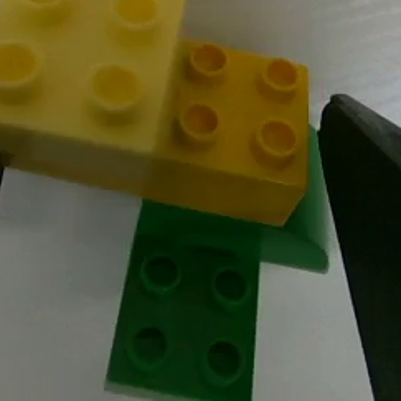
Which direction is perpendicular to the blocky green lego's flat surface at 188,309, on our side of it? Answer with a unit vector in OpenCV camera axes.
[0.08, -0.40, -0.91]
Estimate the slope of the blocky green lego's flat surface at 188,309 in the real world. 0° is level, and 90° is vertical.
54°
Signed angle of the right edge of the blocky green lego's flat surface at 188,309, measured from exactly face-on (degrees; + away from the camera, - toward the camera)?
4
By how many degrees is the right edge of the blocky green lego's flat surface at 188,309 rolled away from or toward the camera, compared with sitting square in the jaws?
away from the camera by 3°
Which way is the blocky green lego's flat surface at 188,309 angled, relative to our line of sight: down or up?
up
